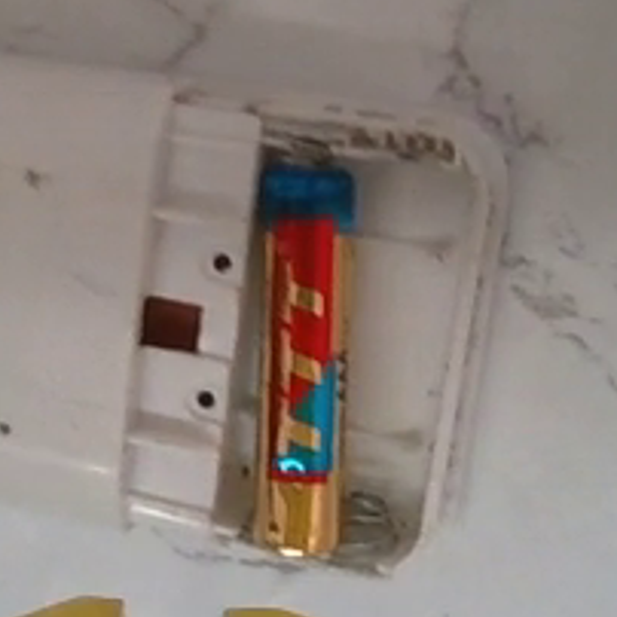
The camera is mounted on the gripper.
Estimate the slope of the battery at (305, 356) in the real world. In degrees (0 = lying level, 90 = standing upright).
1°
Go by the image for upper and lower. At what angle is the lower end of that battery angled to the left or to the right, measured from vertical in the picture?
2° to the left
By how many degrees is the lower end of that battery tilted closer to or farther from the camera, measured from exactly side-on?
14° farther from the camera
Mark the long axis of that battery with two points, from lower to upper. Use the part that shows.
(299, 552) and (311, 167)
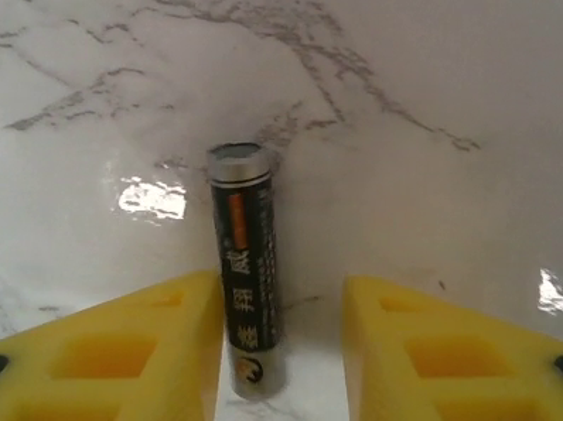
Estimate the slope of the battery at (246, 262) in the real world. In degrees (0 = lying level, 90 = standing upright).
1°
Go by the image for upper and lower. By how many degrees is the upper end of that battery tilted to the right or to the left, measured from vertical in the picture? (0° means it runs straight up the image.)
5° to the left
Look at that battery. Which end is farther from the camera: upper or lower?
the lower end
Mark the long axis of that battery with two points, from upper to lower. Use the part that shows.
(236, 142) and (258, 398)
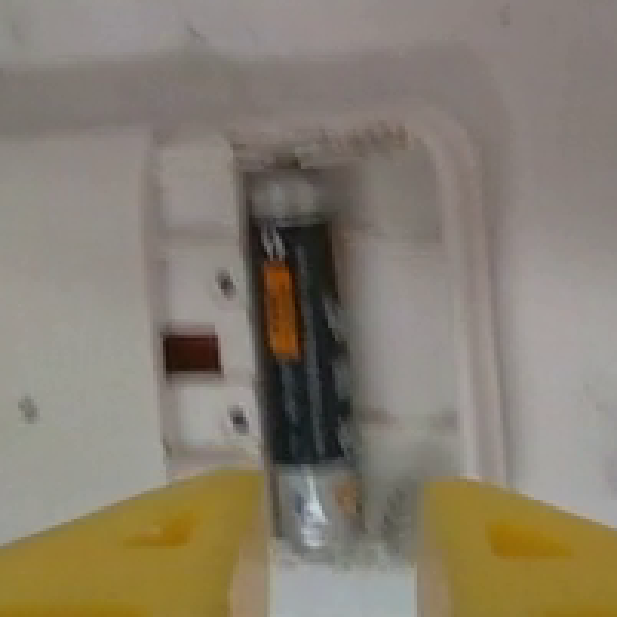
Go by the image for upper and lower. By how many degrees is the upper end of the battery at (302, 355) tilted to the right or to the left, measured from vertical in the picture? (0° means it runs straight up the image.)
5° to the left
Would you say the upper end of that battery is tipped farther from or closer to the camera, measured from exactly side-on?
closer to the camera
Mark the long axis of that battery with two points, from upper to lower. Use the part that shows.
(284, 167) and (321, 554)
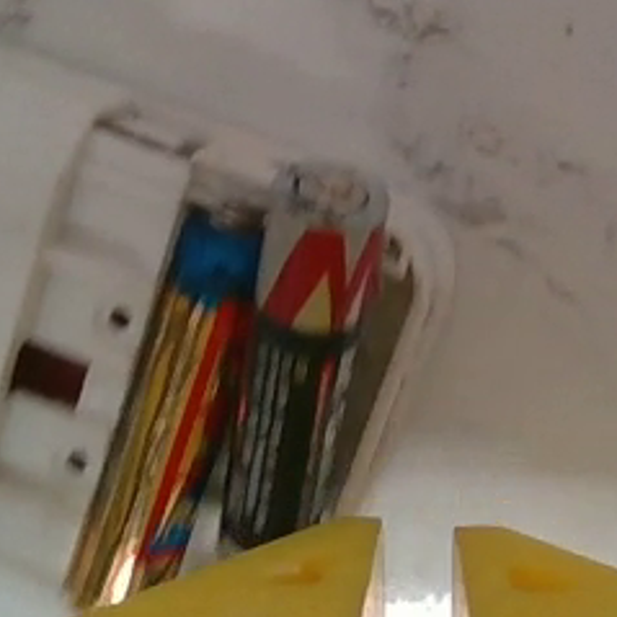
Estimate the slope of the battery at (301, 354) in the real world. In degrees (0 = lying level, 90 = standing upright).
1°
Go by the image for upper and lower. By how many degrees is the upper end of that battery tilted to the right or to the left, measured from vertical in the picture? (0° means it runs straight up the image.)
12° to the right
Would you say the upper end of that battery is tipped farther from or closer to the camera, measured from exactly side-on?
closer to the camera
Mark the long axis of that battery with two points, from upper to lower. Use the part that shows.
(341, 165) and (258, 556)
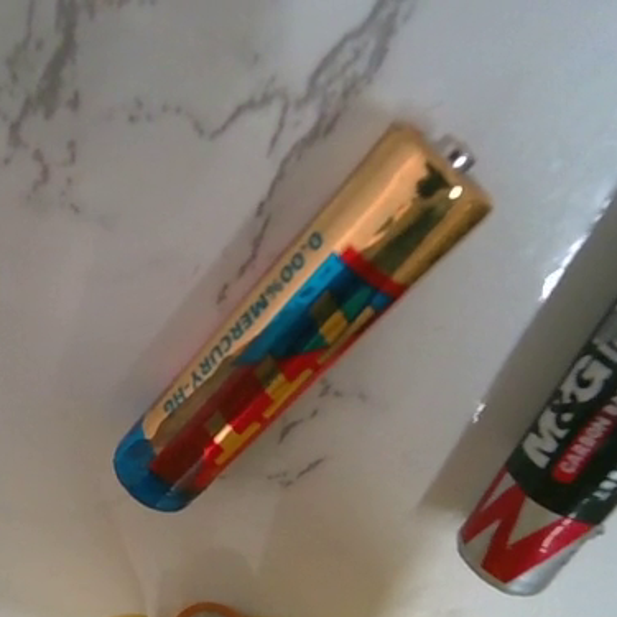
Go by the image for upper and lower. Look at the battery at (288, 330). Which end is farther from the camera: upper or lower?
the lower end
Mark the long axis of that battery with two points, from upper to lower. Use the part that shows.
(459, 143) and (135, 497)
